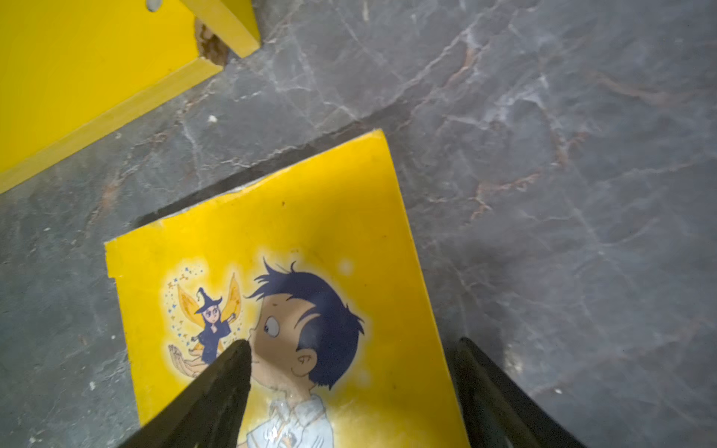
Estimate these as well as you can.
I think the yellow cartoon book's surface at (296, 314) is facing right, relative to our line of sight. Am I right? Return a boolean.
False

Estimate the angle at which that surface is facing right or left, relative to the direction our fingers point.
16° left.

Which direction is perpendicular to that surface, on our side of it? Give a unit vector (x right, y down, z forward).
(-0.21, 0.02, -0.98)

